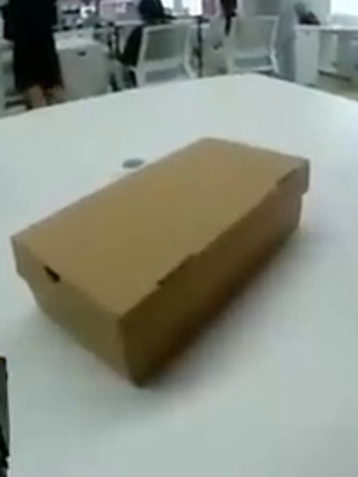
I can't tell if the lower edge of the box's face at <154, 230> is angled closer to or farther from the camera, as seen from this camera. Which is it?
Closer
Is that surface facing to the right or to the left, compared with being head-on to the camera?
Left
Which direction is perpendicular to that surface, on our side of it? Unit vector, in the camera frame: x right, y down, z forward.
x=-0.07, y=-0.81, z=-0.58
